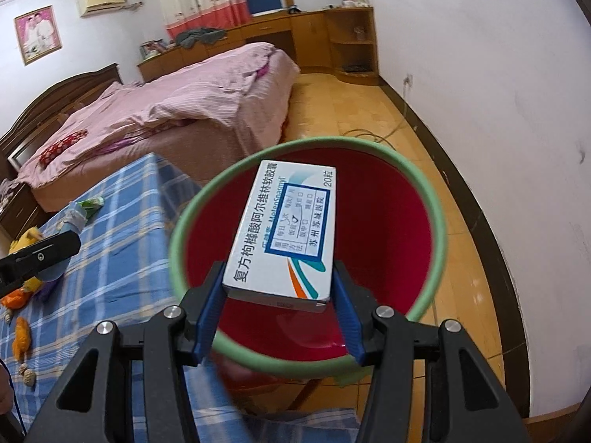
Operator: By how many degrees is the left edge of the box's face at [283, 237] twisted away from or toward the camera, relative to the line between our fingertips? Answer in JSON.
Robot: {"direction": "away", "degrees": 2}
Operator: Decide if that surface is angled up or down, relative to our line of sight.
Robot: up
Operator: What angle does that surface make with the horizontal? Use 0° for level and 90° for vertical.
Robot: 14 deg
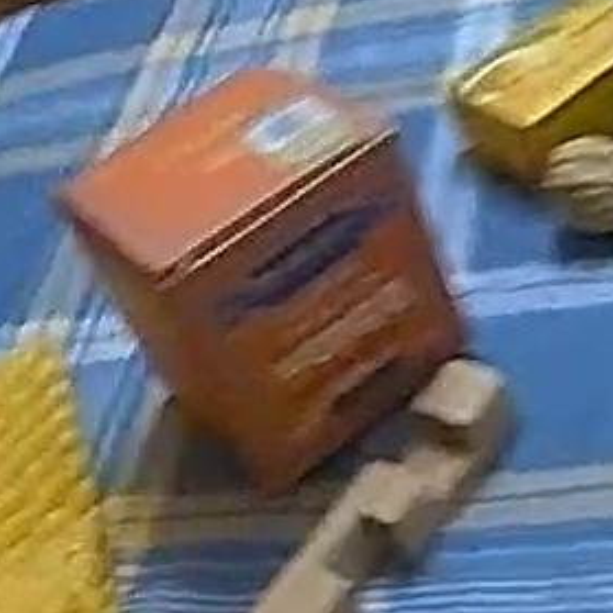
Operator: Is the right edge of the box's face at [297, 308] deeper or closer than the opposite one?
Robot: deeper
